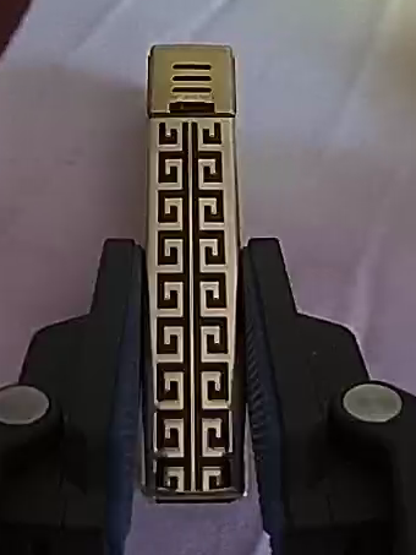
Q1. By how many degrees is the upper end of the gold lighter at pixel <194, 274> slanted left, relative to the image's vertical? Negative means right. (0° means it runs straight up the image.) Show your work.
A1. Ends: upper <192, 45>; lower <195, 501>
Result: 0

